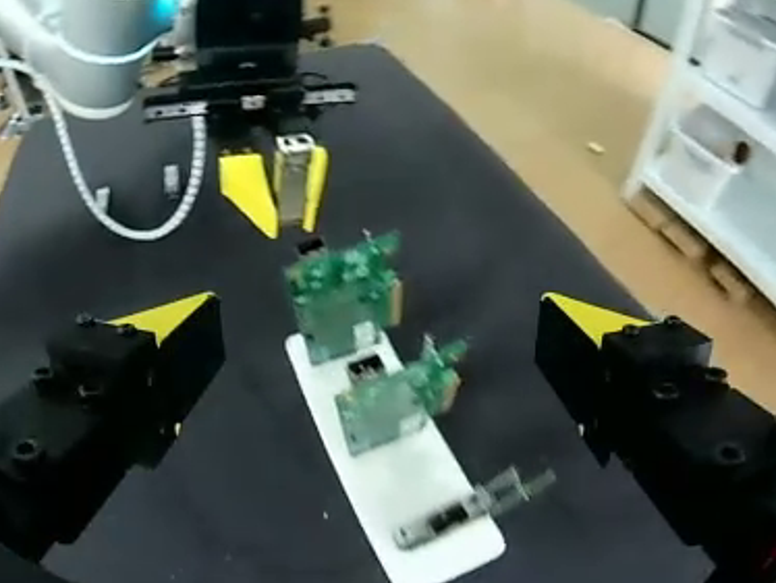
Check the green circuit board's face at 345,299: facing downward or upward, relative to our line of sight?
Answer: downward
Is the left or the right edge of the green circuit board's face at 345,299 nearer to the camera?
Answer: the left edge
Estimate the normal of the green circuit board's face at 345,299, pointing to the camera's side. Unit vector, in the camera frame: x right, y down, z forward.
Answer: x=0.43, y=0.74, z=-0.52
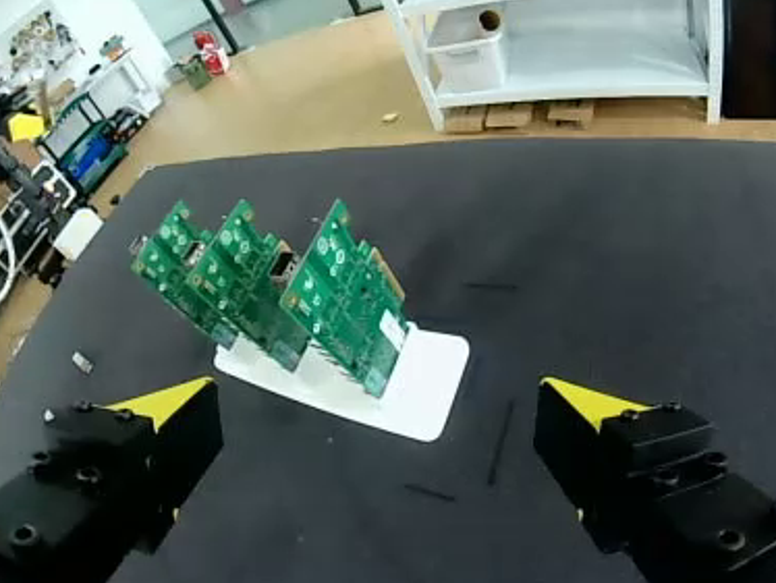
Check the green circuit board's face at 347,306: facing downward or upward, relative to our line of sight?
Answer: downward
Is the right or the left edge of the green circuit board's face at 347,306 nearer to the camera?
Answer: the left edge
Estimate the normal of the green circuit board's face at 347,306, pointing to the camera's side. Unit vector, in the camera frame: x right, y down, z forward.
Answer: x=0.86, y=0.12, z=-0.49
